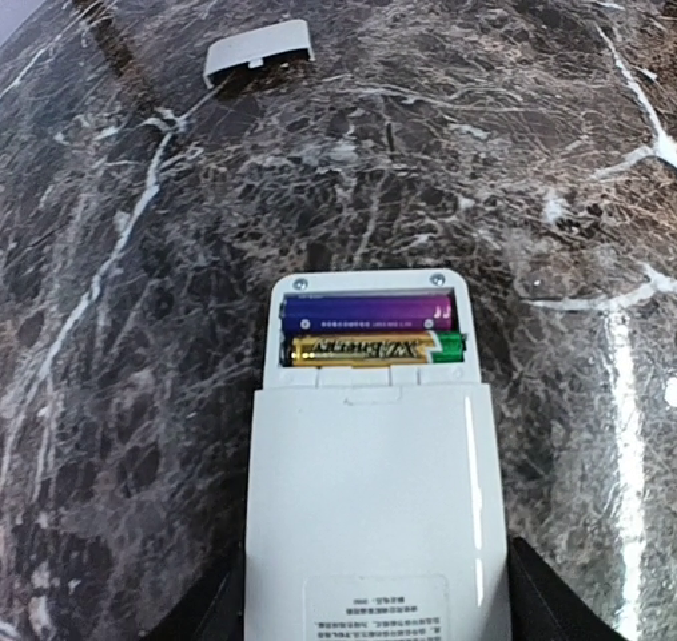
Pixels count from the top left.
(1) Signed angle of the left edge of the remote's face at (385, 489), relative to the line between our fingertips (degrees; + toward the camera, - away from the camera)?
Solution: 0
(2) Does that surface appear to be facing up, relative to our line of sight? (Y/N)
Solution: Y
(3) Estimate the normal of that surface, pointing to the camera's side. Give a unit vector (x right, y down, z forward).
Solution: [-0.08, -0.55, -0.83]
